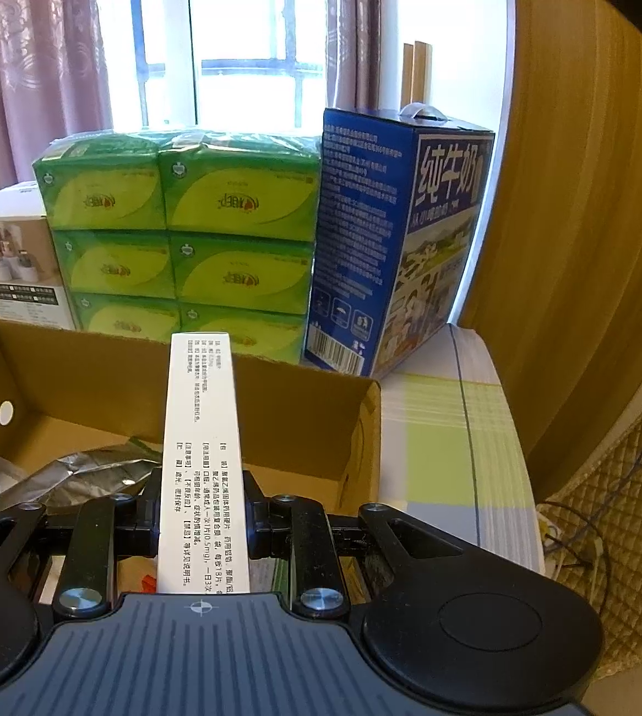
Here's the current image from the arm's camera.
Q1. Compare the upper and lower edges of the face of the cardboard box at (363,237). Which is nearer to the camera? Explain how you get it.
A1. Normal (right, down, forward): [-0.62, 0.44, -0.65]
Result: upper

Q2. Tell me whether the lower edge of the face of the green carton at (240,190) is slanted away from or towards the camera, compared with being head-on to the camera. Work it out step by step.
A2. Normal (right, down, forward): [-0.05, 0.67, -0.74]
Result: away

